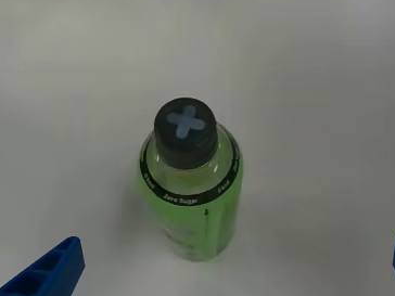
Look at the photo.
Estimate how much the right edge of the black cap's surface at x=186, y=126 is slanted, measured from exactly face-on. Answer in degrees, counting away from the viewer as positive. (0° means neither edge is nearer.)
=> -4
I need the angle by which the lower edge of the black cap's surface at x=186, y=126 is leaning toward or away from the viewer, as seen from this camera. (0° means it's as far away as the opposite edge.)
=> 26 deg toward the viewer
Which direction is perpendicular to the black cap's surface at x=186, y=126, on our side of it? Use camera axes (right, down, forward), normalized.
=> x=-0.05, y=-0.40, z=-0.92
